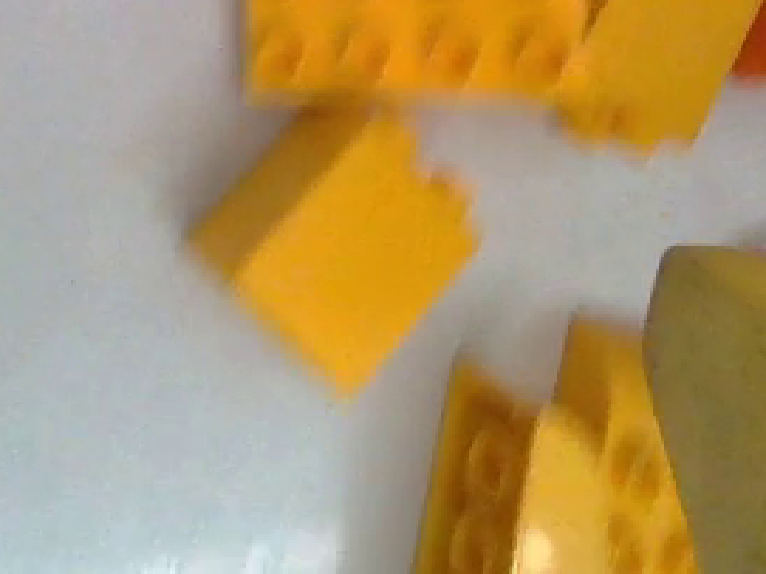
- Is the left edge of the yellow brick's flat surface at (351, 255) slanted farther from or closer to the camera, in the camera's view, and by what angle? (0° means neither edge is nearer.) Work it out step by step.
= Normal (right, down, forward): x=0.43, y=0.21, z=-0.88
Result: closer by 25°
